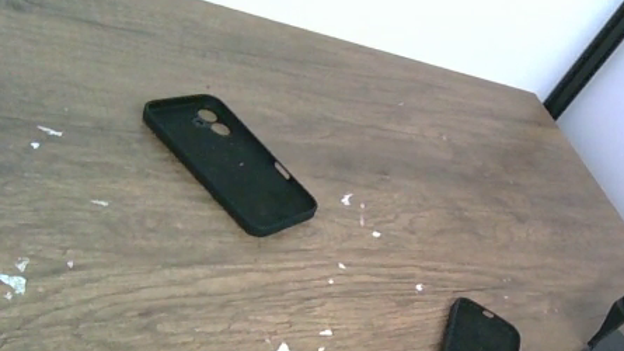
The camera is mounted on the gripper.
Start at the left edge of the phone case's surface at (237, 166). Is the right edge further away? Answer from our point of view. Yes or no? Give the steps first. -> Normal (right, down, forward): [0.34, -0.71, -0.61]
Result: Yes
